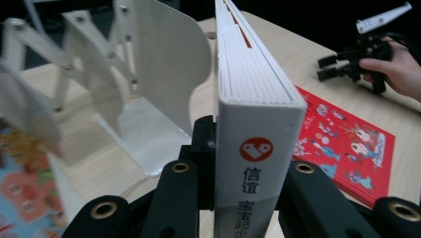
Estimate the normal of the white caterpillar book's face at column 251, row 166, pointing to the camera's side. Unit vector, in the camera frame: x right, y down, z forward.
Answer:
x=-0.04, y=0.55, z=-0.84
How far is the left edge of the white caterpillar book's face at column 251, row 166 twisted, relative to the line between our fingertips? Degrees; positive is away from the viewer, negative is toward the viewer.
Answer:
2
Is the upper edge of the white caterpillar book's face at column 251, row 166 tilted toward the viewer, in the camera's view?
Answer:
yep
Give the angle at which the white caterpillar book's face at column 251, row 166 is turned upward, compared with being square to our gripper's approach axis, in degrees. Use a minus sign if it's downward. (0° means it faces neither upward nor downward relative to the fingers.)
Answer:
-15
